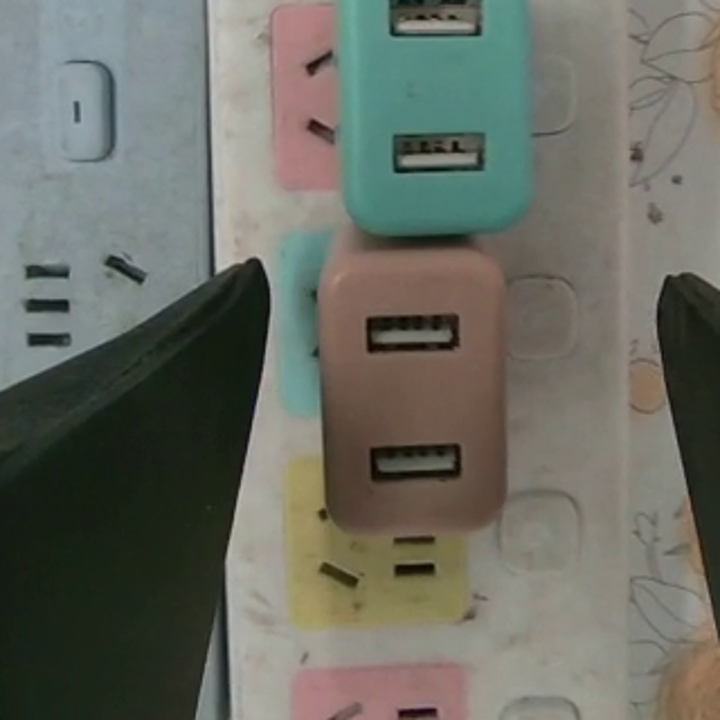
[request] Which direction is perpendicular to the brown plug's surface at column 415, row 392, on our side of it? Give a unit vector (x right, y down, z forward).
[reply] (-0.05, 0.28, -0.96)
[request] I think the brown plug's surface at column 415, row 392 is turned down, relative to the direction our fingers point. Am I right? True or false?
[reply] False.
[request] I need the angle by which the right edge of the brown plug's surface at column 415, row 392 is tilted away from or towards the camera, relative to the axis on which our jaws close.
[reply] 4° away.
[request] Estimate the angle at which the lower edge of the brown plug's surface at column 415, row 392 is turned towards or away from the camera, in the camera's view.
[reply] 18° away.
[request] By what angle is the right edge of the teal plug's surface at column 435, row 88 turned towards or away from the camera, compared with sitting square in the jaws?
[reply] 7° away.
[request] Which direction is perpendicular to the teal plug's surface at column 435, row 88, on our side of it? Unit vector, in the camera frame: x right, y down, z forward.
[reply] (-0.01, 0.27, -0.96)
